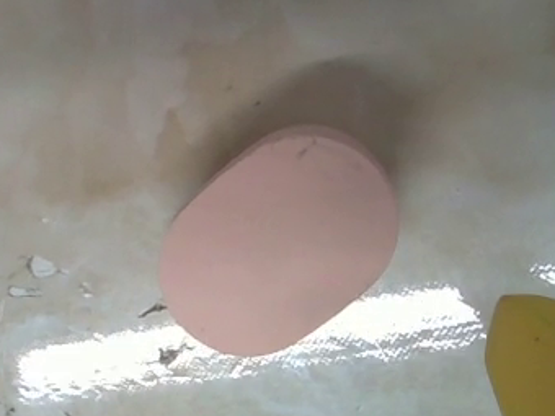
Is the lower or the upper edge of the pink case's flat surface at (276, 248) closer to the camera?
Upper.
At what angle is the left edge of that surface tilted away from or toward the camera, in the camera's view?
7 deg away.
